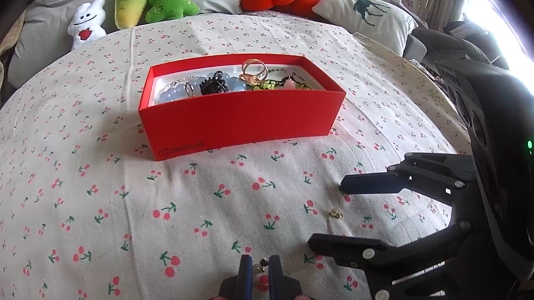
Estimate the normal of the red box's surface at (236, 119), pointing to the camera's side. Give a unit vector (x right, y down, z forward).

(0.32, 0.68, -0.66)

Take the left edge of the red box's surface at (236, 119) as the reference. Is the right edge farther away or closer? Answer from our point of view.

Farther away.

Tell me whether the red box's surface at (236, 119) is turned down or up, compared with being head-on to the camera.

Down.

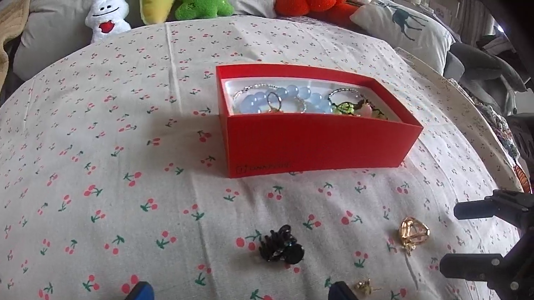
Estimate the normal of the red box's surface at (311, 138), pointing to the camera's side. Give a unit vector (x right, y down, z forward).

(0.23, 0.65, -0.73)

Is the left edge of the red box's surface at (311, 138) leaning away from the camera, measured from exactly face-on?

No.

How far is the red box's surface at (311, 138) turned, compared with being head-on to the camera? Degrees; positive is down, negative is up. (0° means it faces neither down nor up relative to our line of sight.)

41

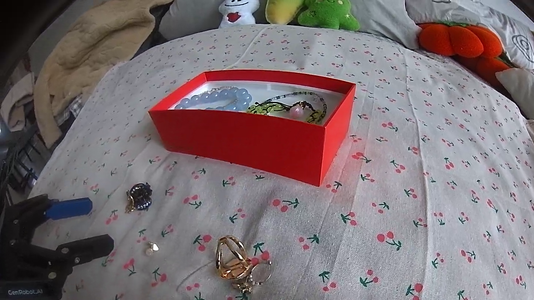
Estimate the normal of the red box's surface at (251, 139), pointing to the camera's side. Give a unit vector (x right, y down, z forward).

(-0.46, 0.57, -0.68)

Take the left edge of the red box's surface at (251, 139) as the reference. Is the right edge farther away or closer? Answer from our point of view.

Closer.

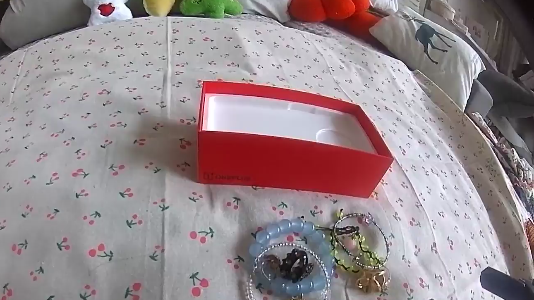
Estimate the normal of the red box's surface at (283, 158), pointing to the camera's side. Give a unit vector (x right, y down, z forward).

(0.12, 0.62, -0.77)

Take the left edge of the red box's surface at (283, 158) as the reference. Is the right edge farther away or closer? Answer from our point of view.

Farther away.

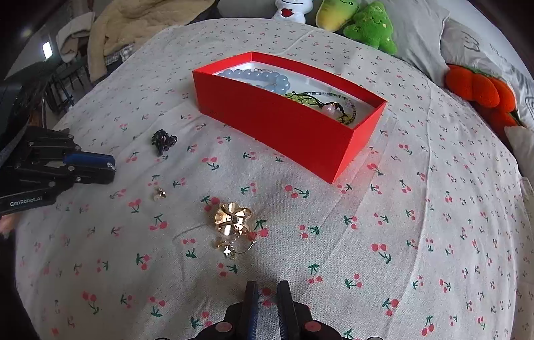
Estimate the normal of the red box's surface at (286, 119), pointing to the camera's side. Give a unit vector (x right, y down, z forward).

(-0.65, 0.52, -0.55)

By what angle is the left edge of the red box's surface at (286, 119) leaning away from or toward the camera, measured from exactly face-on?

Away by 40°.

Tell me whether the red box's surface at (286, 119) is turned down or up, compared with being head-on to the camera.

Down.

